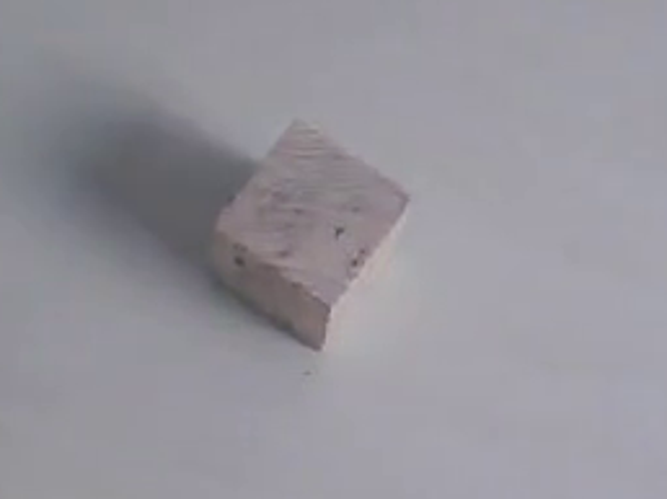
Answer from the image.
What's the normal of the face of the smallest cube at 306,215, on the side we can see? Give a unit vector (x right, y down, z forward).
(0.07, -0.37, -0.92)
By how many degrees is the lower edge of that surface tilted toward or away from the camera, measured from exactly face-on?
23 deg toward
